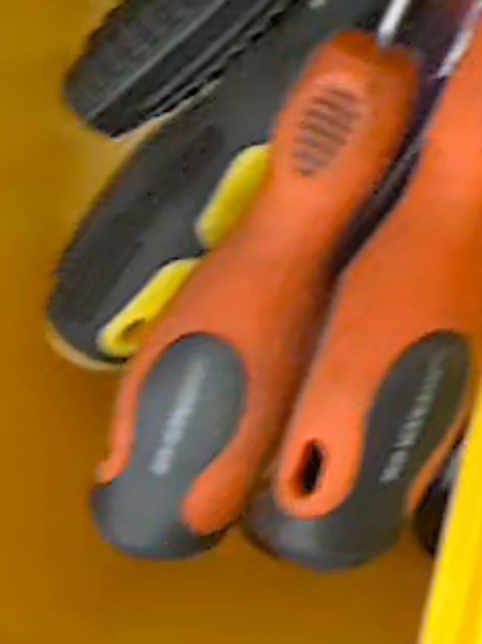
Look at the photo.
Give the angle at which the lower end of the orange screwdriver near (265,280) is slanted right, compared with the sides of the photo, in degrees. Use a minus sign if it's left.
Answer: -25
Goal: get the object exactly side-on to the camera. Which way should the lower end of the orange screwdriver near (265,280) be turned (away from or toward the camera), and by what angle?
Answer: turn it 16 deg toward the camera
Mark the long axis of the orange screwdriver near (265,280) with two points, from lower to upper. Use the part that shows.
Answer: (138,555) and (377,38)
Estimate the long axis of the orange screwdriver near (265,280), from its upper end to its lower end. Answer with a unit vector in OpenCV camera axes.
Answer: x=-0.36, y=0.89, z=0.29
